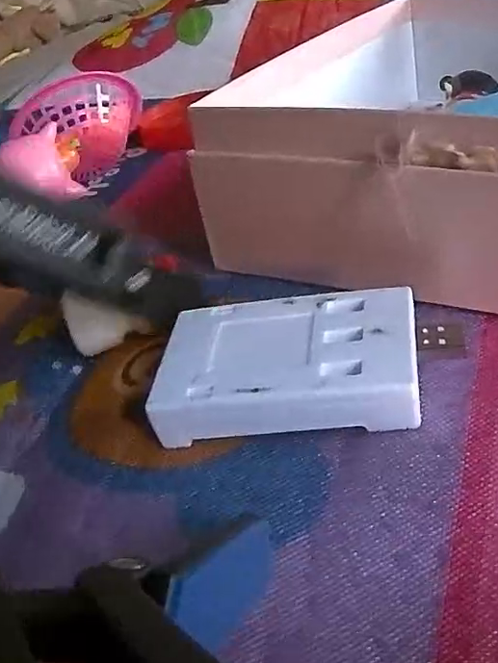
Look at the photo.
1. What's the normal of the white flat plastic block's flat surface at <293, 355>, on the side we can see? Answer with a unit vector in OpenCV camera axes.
(-0.23, -0.72, -0.65)
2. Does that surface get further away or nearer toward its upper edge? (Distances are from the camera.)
further away
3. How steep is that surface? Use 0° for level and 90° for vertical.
8 deg
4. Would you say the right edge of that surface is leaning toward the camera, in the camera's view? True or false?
true
